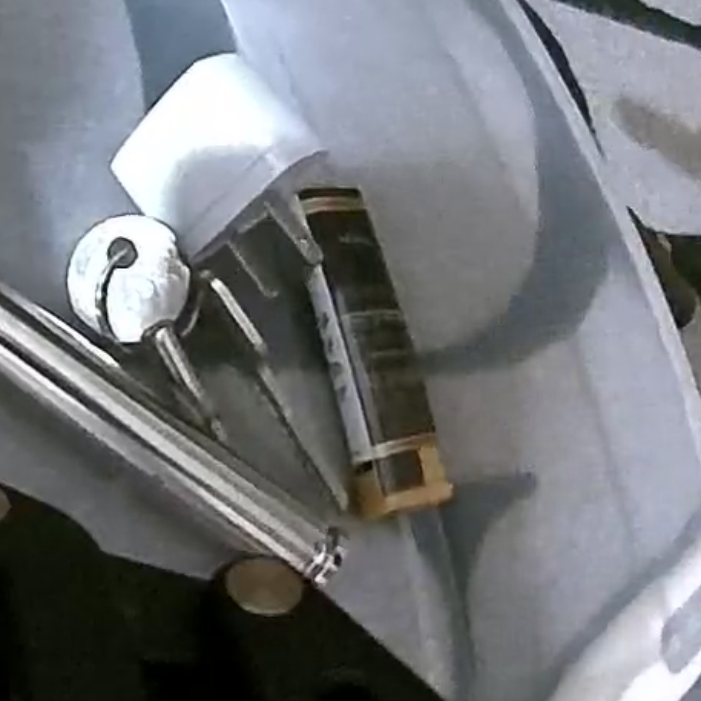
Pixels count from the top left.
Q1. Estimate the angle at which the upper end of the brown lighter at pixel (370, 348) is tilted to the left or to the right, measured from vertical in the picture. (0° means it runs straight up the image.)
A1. left by 15 degrees

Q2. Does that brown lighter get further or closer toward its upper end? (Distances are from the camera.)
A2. further

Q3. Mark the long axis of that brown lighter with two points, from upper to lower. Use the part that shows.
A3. (320, 183) and (409, 516)

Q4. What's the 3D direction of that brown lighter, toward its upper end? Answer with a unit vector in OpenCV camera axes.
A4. [-0.29, -0.93, 0.24]

